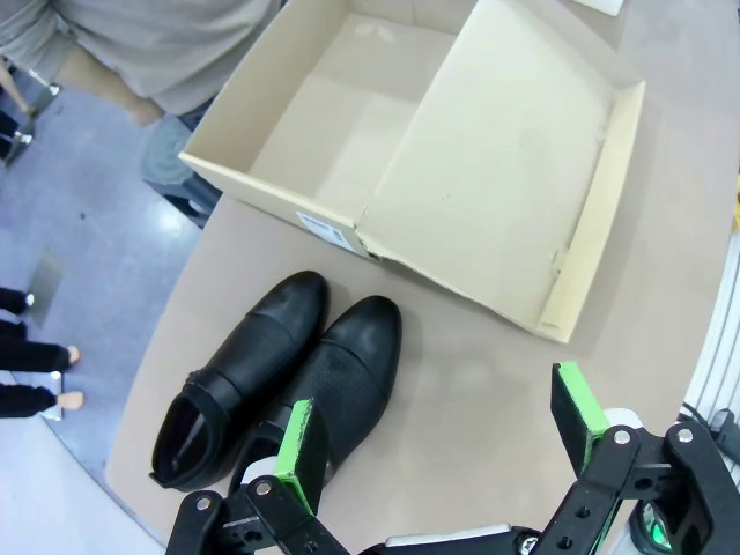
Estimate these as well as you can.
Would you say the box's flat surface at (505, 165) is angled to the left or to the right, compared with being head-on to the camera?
Right.

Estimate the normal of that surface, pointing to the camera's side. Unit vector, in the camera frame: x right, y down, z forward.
(0.33, 0.06, -0.94)

